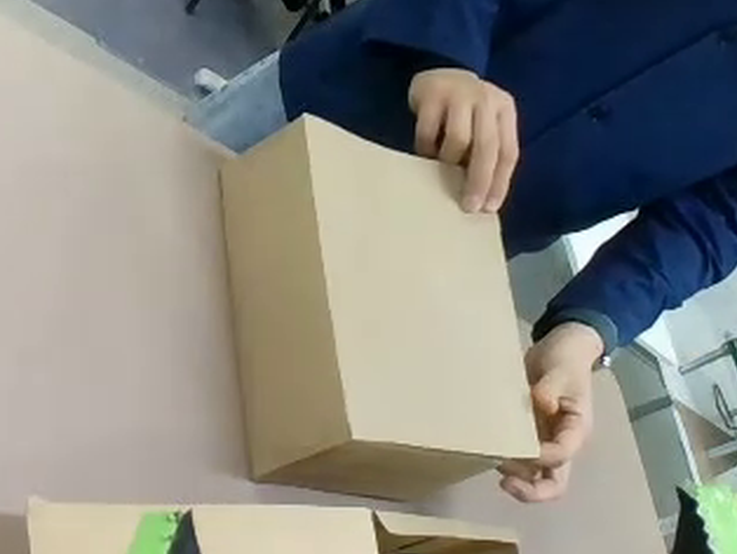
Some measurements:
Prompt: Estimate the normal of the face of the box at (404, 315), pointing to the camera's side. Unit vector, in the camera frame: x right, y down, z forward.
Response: [0.78, -0.39, -0.49]

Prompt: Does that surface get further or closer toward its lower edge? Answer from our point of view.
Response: Closer.

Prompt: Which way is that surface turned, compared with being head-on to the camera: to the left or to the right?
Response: To the right.

